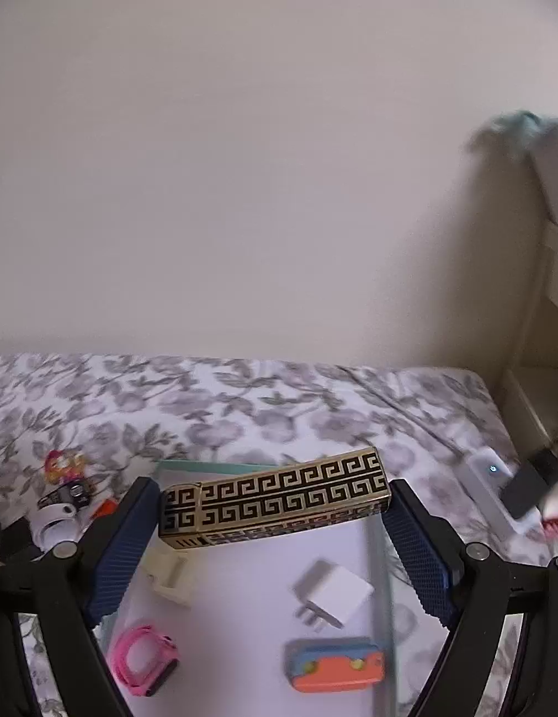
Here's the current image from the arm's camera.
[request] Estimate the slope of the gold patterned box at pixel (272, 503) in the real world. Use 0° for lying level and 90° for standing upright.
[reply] 10 degrees
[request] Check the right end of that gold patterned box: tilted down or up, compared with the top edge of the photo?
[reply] Up
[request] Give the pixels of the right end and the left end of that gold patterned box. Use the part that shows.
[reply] (385, 474) and (156, 523)
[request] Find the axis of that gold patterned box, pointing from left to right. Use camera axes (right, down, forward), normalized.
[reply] (0.97, -0.23, 0.01)
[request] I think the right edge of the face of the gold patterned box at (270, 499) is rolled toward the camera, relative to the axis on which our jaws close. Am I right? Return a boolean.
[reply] True
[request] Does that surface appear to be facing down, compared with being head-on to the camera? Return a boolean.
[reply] False
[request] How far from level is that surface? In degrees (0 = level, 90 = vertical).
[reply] 13 degrees
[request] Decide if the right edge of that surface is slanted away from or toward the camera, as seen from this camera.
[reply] Toward the camera
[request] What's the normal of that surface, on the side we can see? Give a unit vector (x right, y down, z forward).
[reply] (-0.16, -0.72, -0.68)
